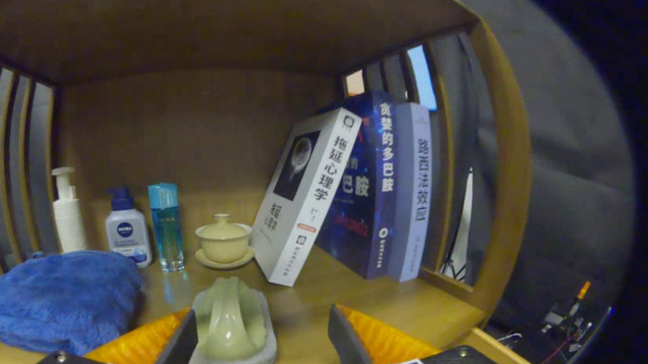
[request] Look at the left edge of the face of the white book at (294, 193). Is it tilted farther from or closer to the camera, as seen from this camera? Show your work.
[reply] Normal (right, down, forward): x=-0.81, y=-0.35, z=-0.46
Result: farther
